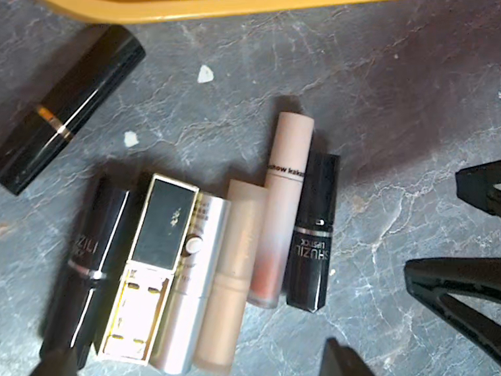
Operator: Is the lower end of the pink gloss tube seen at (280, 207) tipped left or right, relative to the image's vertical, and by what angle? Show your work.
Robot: Ends: lower (263, 308); upper (297, 113)
Result: Left by 10 deg.
